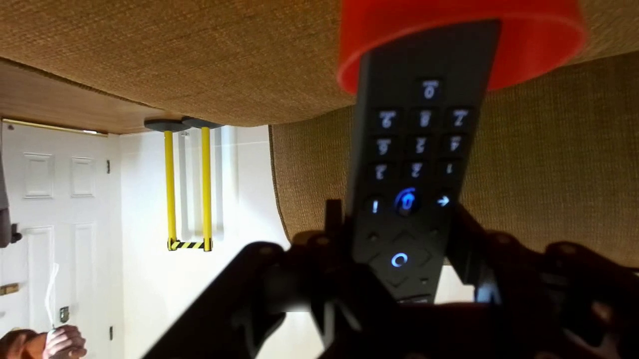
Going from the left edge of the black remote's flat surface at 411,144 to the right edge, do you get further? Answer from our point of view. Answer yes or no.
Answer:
yes
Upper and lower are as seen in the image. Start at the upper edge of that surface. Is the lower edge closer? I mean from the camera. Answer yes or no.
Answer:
no
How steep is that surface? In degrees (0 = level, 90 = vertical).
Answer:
60°
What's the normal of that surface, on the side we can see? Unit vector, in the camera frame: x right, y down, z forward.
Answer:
[0.14, 0.41, -0.90]
